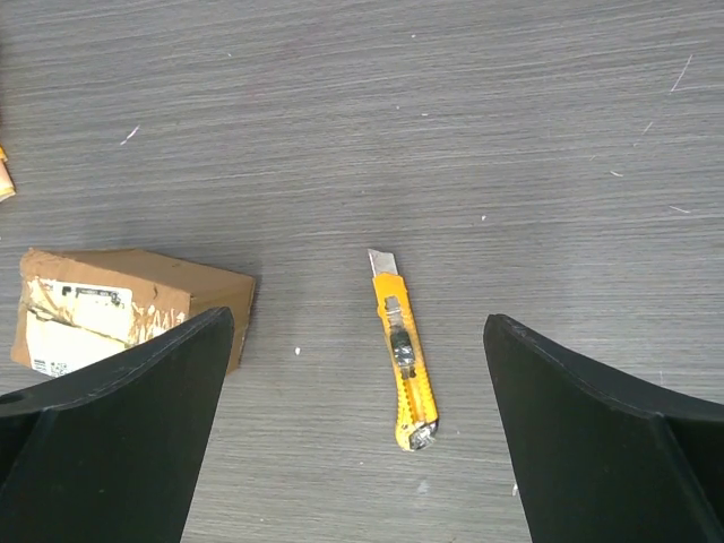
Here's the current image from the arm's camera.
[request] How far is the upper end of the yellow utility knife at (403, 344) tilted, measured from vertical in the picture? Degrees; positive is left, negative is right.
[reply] 13
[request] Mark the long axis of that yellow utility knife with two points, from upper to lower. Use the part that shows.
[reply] (379, 247) and (427, 447)
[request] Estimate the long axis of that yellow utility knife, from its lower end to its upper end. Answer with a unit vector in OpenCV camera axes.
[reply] x=-0.23, y=-0.97, z=0.09
